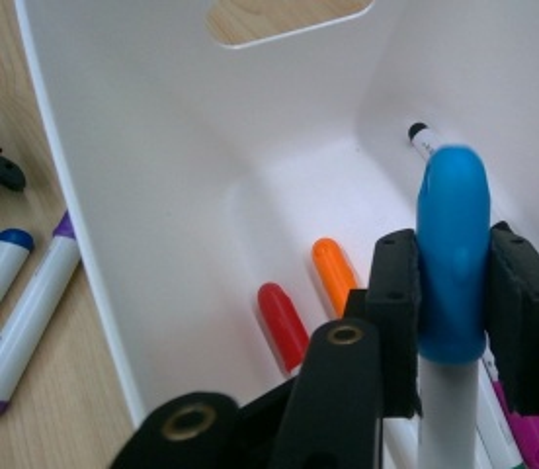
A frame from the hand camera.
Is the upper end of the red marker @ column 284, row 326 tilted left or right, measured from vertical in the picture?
Left

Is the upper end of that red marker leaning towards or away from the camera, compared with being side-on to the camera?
Away

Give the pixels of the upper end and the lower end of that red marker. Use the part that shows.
column 266, row 283 and column 302, row 370

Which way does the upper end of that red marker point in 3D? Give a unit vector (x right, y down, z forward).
[-0.35, -0.83, 0.43]

